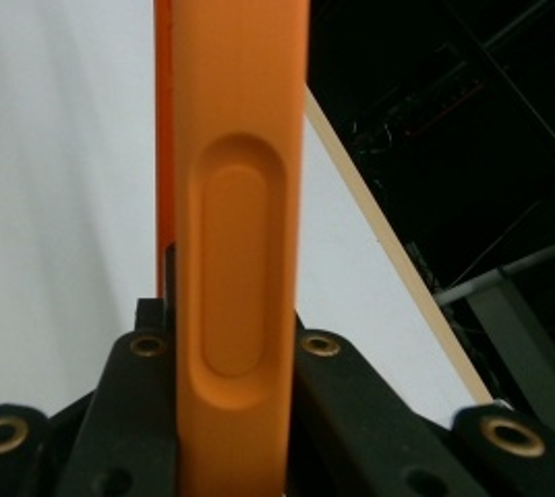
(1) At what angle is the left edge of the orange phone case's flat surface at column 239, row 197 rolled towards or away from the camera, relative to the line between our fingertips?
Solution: away by 1°
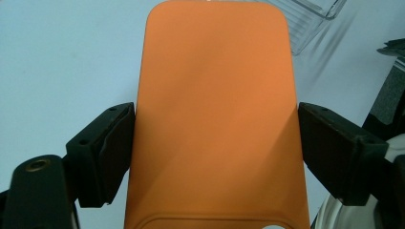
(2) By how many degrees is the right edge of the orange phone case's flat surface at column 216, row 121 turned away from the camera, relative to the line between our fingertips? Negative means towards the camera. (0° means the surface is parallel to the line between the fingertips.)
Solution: 1
